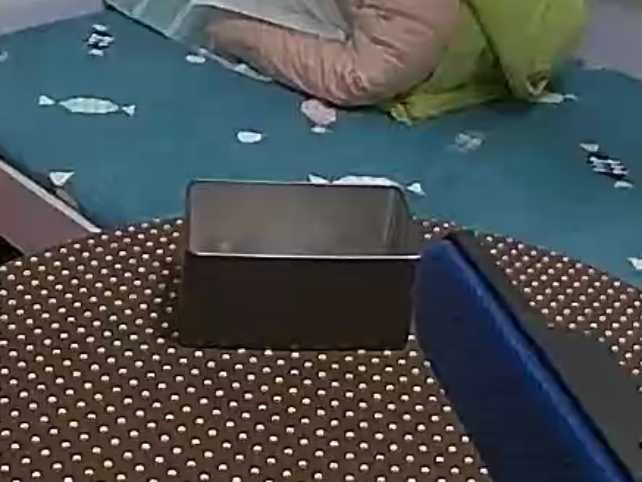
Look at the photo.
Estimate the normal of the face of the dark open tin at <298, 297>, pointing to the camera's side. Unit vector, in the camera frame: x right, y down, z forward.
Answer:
(0.13, 0.52, -0.84)
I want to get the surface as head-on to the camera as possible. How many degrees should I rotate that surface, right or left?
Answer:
Turn it 7° left.
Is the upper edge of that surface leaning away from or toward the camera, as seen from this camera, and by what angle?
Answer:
35° toward.
